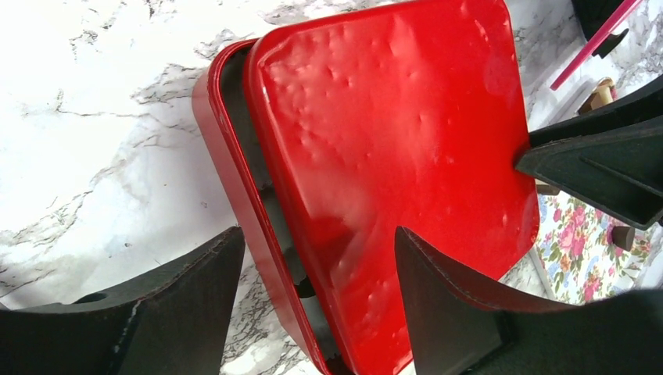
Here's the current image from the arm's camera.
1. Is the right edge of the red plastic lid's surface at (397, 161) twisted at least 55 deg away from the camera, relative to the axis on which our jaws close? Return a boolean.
false
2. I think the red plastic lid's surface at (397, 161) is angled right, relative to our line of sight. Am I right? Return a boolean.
true
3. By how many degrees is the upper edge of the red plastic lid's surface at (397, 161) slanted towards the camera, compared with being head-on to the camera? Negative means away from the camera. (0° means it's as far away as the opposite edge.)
0
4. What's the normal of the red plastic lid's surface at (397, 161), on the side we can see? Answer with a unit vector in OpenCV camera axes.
[0.52, 0.07, -0.85]
